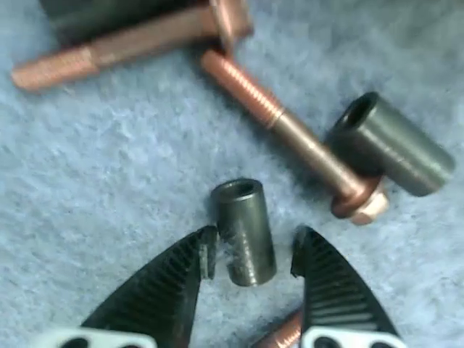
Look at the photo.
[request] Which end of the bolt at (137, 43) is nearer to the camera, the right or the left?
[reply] the right end
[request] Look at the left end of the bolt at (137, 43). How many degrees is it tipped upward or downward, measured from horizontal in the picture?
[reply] downward by 17°
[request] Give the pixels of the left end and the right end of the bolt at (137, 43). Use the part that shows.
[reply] (13, 81) and (249, 9)
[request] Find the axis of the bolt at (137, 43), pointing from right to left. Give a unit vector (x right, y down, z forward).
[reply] x=-0.96, y=0.19, z=0.21
